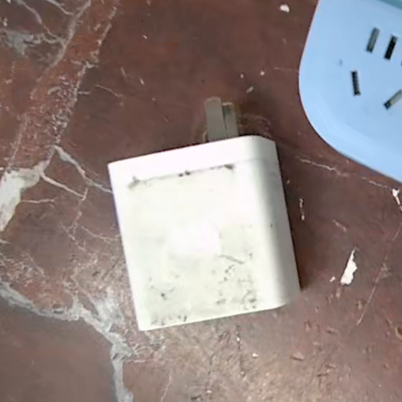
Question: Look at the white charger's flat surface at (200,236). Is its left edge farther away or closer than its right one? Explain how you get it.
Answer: Normal (right, down, forward): (-0.38, 0.00, -0.93)
Result: farther away

